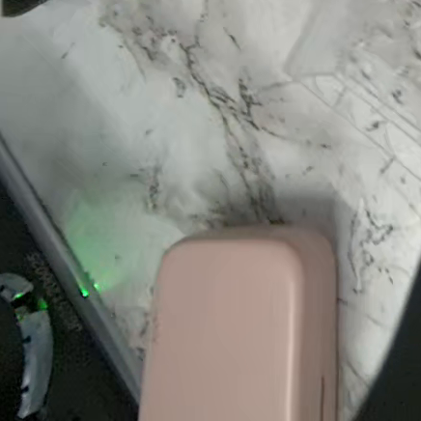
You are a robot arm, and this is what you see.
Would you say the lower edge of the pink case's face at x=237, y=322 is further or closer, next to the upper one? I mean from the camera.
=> further
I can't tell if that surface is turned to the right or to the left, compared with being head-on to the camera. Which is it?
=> to the left
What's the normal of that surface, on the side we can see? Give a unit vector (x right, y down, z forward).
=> x=-0.63, y=0.10, z=-0.77
